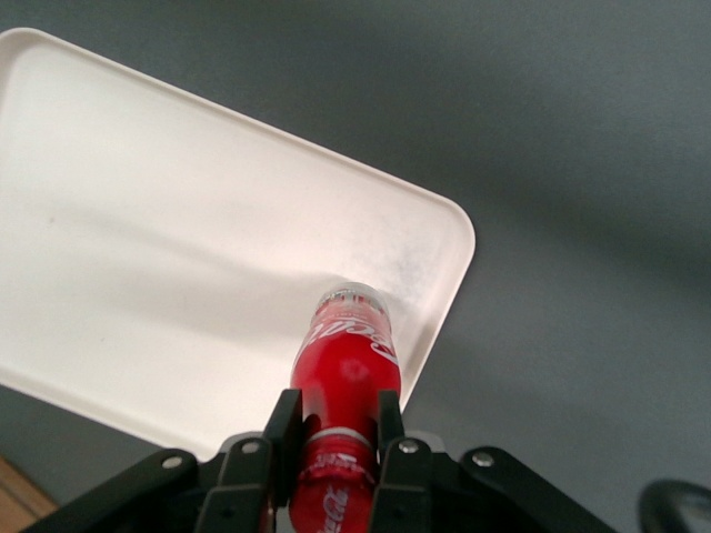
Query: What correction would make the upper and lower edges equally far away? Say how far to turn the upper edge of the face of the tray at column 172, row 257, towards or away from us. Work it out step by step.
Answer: Normal (right, down, forward): [-0.02, 0.14, -0.99]
Result: Turn it 8° away from us
